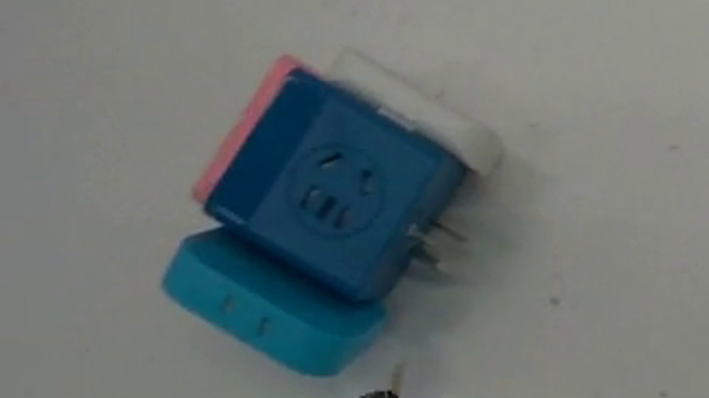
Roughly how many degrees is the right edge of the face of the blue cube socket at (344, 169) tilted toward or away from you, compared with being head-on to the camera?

11 degrees toward

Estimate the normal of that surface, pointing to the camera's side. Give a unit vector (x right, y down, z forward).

[-0.18, -0.10, -0.98]

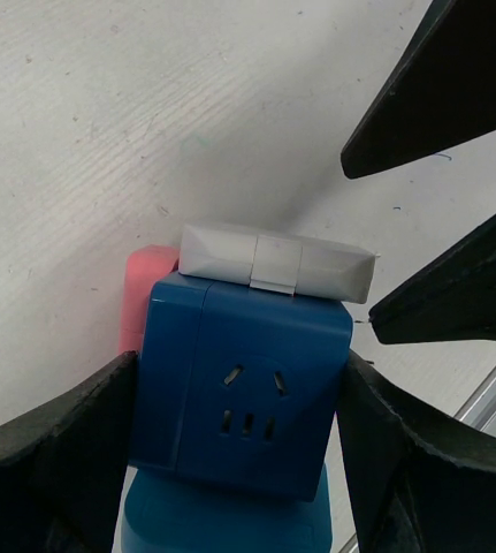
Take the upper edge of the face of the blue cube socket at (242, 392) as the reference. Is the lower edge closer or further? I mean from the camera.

further

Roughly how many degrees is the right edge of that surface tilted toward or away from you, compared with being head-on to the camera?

4 degrees toward

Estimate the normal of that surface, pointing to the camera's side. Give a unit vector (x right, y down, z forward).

[-0.06, 0.12, -0.99]

